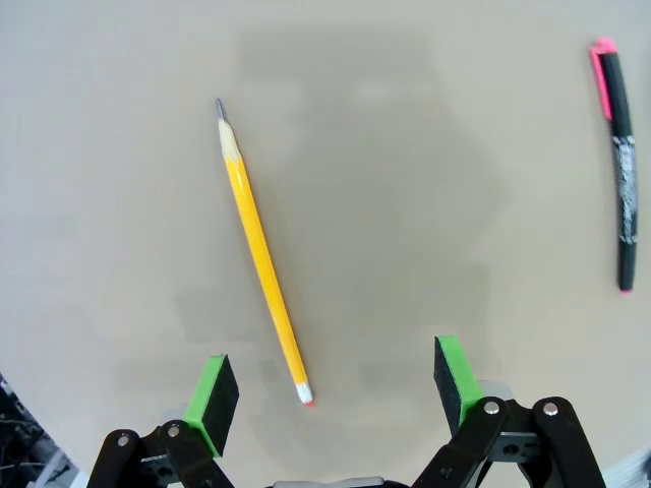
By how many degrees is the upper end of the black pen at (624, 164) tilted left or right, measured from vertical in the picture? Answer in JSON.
{"direction": "left", "degrees": 6}
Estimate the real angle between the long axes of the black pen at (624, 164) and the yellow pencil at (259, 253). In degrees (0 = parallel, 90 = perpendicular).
6 degrees
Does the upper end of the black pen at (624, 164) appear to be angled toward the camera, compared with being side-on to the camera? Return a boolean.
true
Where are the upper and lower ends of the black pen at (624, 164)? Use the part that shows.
(600, 39) and (626, 292)
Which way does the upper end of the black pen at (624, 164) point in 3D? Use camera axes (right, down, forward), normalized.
[-0.32, -0.90, -0.30]
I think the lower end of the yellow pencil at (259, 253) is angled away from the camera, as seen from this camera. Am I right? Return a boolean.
true
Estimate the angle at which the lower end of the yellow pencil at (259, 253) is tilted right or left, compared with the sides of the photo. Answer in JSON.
{"direction": "right", "degrees": 17}
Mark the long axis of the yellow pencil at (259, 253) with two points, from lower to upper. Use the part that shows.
(310, 405) and (217, 99)
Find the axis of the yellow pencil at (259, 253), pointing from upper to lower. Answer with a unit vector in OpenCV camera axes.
[0.22, 0.92, 0.32]
